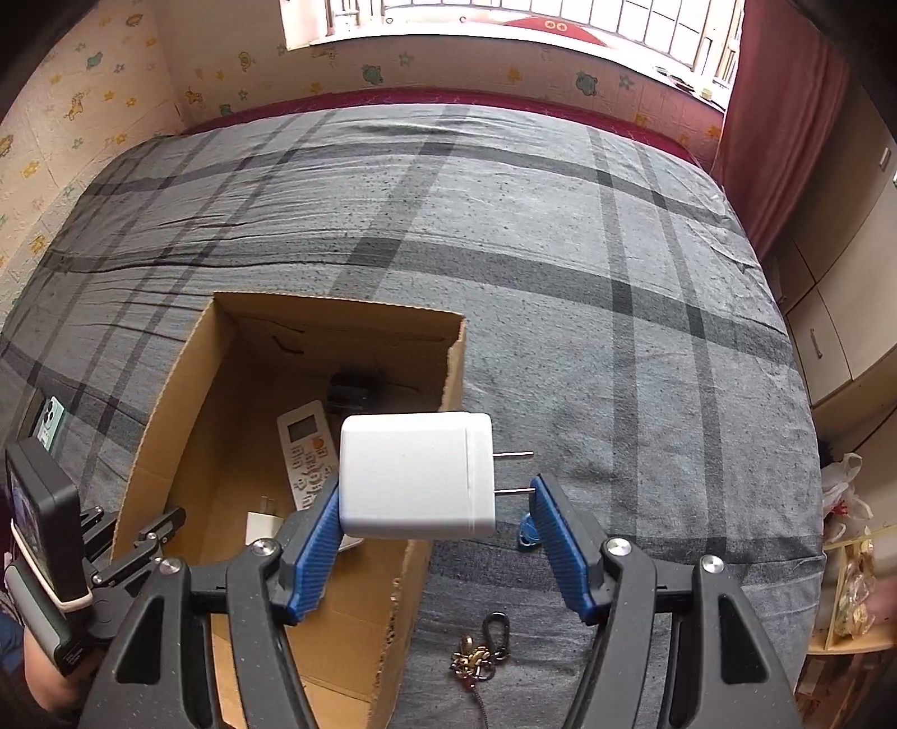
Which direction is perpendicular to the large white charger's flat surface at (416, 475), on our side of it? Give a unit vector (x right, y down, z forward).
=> x=-0.01, y=-0.46, z=-0.89
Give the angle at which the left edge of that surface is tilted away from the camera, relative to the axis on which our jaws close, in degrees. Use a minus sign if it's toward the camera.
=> 1
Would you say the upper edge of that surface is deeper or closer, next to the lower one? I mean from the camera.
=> Deeper
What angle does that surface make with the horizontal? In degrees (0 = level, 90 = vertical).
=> 3°
